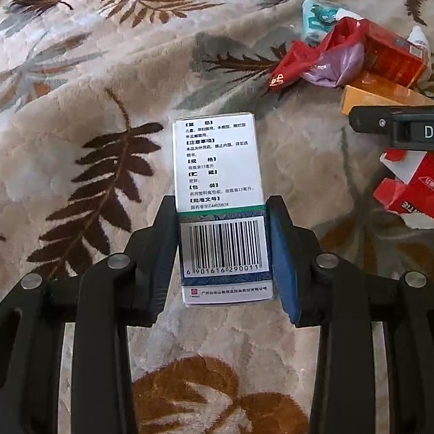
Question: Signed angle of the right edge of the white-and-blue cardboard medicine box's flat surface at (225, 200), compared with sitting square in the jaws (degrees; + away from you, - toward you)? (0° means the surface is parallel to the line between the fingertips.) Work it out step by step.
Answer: Normal (right, down, forward): x=-0.06, y=-0.07, z=-1.00
Line between the fingertips: x=1.00, y=0.01, z=-0.01
Result: -3

